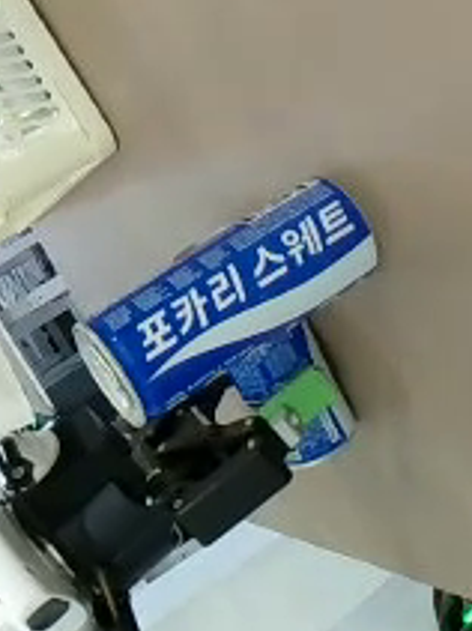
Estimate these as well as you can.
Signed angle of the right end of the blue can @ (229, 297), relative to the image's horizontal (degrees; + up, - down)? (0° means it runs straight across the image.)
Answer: 33
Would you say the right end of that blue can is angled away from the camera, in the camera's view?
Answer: yes
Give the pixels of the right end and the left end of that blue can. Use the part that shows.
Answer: (360, 212) and (98, 384)
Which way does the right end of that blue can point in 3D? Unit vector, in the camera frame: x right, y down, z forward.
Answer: [0.80, -0.53, 0.27]
